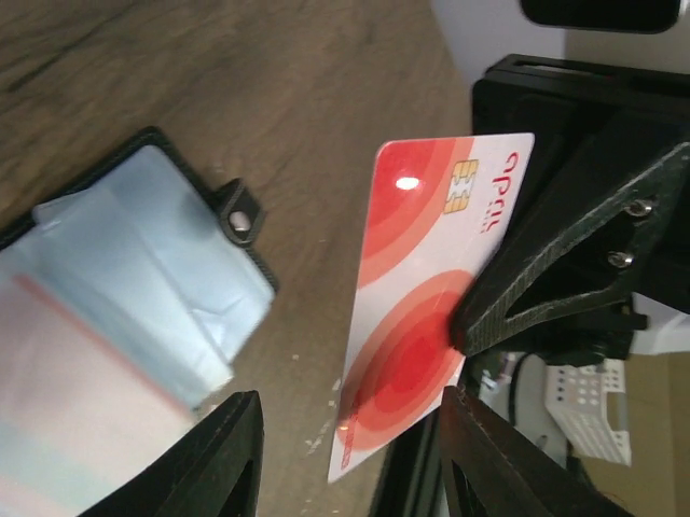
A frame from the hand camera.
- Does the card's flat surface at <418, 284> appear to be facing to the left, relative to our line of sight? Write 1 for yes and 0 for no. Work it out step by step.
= Normal (right, down, forward): [0.64, 0.42, -0.65]
Result: 0
